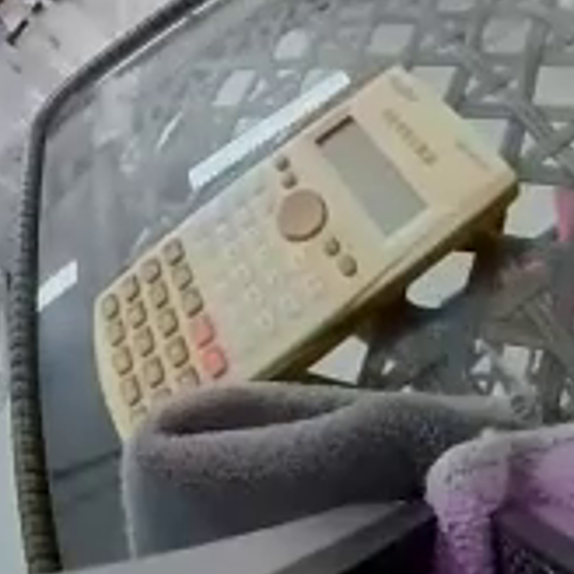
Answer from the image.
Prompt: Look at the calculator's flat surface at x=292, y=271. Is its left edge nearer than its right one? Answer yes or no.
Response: No

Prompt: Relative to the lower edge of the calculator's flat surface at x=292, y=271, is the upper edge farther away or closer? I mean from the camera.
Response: Farther away

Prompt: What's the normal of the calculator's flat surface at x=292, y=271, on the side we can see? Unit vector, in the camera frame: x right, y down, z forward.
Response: (-0.52, -0.39, -0.76)

